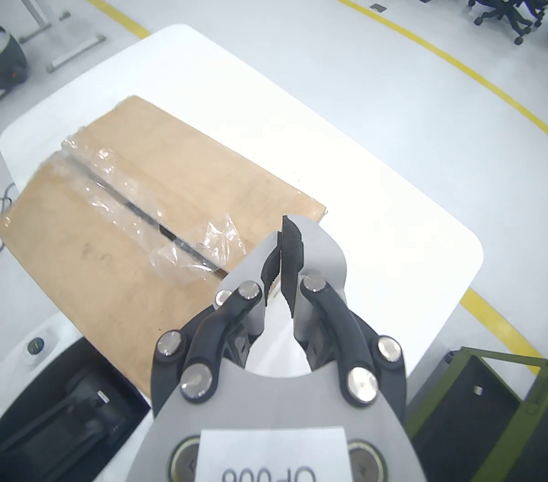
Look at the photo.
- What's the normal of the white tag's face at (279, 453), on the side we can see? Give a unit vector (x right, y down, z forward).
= x=-0.02, y=-0.80, z=-0.60
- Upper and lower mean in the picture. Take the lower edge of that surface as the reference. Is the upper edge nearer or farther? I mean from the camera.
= Farther.
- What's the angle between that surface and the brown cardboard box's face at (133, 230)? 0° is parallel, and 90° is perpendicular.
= 36 degrees.
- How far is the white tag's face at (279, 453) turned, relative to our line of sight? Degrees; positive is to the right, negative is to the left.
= 0
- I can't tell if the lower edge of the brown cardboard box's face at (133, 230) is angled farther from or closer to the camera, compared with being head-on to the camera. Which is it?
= Closer.
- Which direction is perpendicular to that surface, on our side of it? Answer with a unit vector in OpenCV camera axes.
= x=-0.03, y=-0.30, z=-0.95
